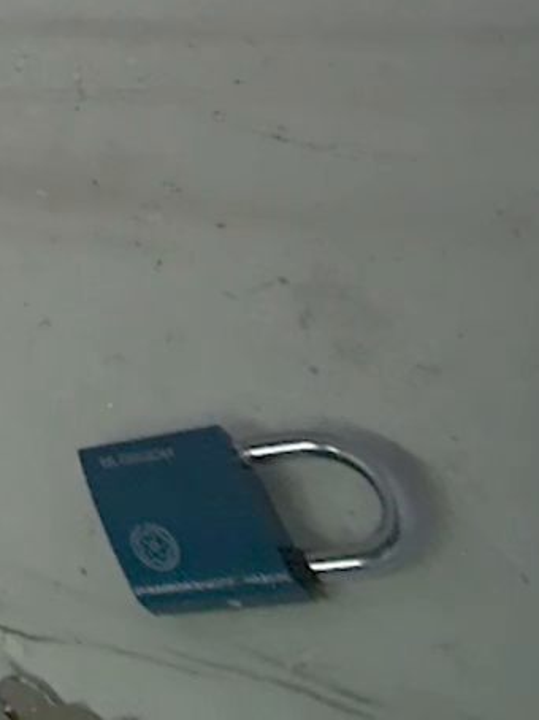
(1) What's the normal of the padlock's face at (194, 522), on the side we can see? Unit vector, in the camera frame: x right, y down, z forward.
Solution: (-0.31, -0.42, -0.85)
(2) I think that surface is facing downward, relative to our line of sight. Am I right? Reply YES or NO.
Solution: NO
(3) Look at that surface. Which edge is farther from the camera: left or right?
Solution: left
